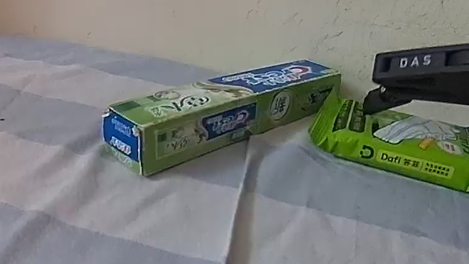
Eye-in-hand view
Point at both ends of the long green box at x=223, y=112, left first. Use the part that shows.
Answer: x=108, y=153 and x=340, y=75
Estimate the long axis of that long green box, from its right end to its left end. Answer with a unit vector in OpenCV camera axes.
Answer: [-0.69, 0.26, -0.67]
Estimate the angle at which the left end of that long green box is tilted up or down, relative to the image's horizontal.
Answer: down by 19°
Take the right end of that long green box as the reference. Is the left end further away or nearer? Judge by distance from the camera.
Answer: nearer
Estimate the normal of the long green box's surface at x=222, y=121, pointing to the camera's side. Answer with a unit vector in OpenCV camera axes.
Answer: [0.71, 0.27, -0.65]
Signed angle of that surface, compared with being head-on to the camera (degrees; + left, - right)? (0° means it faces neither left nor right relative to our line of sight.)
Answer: -46
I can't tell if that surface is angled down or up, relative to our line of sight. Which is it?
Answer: down
